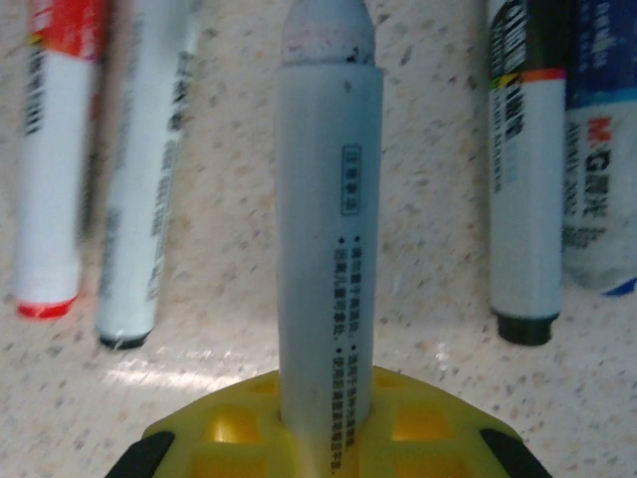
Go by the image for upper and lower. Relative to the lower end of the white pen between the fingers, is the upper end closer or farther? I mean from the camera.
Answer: Closer
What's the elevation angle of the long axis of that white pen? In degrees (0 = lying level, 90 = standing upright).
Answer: 0°
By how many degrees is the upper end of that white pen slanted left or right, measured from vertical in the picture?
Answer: 0°
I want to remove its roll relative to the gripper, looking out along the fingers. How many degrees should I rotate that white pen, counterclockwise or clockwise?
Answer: 0°
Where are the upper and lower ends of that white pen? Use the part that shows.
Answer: [326, 0] and [327, 473]
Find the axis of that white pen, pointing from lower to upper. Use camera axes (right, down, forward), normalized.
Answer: (-0.01, -0.98, -0.22)
